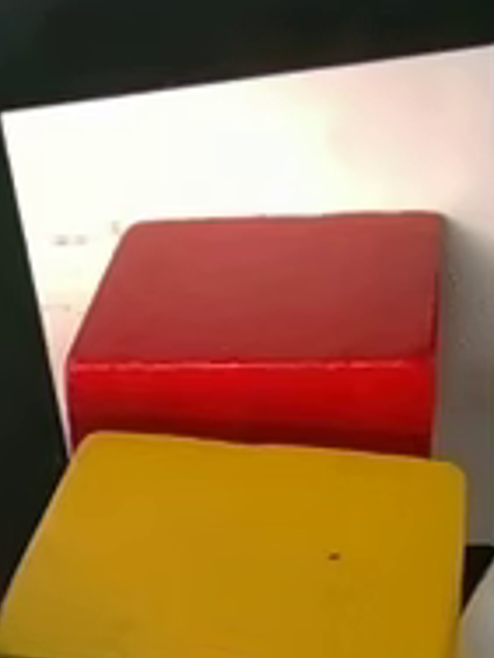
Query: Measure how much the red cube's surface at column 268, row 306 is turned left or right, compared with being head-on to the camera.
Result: Left by 6°.
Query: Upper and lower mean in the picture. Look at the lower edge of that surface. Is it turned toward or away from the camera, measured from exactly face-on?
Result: Toward the camera.
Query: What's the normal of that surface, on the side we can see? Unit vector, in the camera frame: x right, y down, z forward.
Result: [-0.05, -0.91, -0.41]
